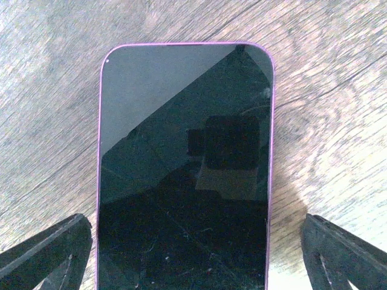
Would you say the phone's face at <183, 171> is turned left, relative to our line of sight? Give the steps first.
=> Normal (right, down, forward): x=-0.11, y=0.02, z=-0.99
Result: Yes.
